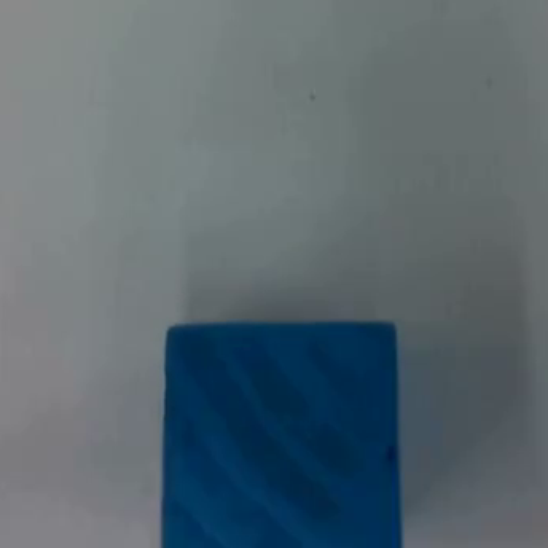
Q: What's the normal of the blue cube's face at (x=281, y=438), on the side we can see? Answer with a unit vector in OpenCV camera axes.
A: x=-0.03, y=-0.12, z=-0.99
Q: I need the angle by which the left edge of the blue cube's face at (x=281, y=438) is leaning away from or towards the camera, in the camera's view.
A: 1° away
